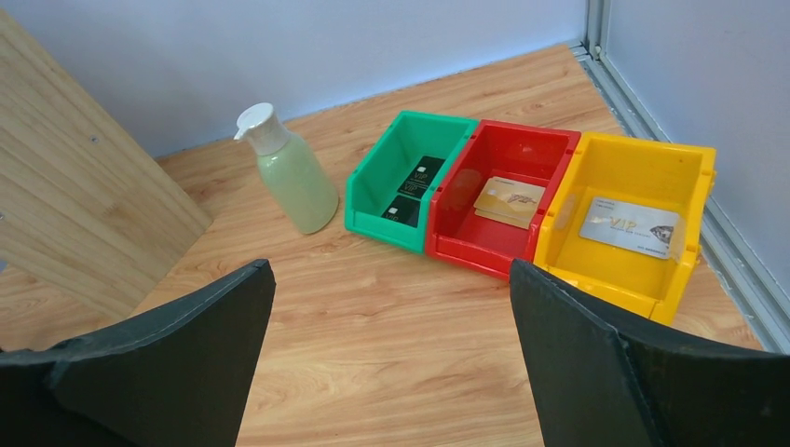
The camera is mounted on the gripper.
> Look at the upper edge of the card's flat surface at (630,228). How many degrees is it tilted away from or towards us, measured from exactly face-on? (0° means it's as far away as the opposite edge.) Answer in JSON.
{"direction": "away", "degrees": 35}
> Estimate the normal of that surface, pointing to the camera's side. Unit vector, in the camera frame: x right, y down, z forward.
(-0.28, -0.58, -0.76)
